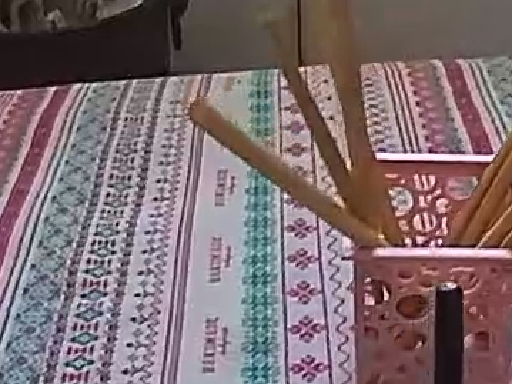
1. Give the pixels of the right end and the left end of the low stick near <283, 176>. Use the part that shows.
<380, 246> and <187, 105>
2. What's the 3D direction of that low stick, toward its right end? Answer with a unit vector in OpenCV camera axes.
x=0.55, y=0.37, z=0.75
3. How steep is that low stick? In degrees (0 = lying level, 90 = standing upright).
48°
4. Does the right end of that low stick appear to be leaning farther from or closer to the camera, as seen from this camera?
farther
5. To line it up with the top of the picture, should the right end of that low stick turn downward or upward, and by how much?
turn it up by 36°
